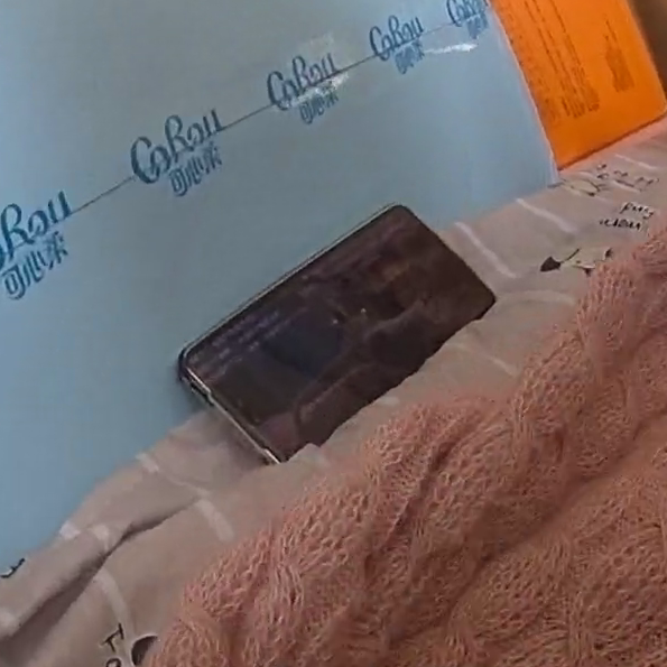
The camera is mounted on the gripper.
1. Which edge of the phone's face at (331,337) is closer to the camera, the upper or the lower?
lower
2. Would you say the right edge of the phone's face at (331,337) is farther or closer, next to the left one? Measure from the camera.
farther
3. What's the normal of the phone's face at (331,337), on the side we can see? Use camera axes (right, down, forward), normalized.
[0.33, -0.53, -0.78]
